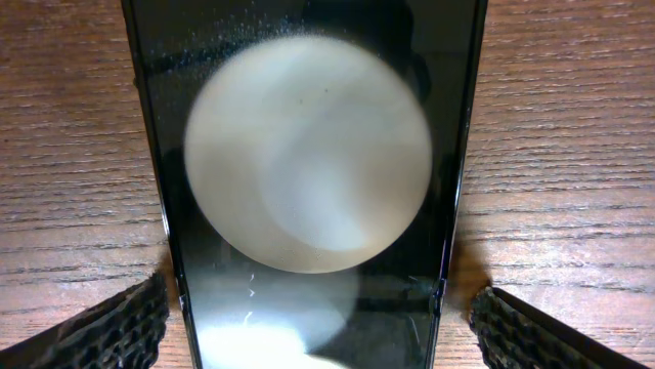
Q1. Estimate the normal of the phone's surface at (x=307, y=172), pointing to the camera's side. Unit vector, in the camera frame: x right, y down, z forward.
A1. (-0.01, 0.33, -0.94)

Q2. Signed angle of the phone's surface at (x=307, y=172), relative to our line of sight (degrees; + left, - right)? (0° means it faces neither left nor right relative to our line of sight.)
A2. 4

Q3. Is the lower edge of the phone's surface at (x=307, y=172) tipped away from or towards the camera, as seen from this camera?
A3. away

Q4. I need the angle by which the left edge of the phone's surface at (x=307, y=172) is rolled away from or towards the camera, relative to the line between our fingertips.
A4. 0 degrees

